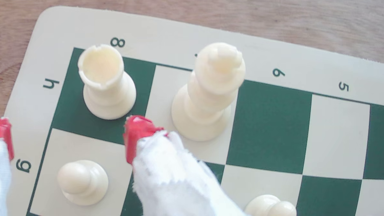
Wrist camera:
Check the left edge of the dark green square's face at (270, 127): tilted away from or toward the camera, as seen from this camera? Toward the camera
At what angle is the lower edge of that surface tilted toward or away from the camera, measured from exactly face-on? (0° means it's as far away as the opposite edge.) Toward the camera by 12°
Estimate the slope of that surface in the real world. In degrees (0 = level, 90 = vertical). 0°
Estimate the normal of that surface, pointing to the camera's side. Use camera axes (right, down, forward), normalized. (0.09, -0.26, -0.96)
